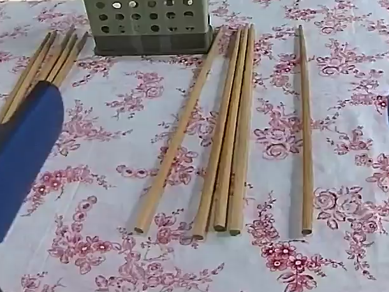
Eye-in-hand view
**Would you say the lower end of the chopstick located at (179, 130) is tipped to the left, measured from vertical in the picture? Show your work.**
Ends: lower (137, 233); upper (221, 26)
Result: Yes

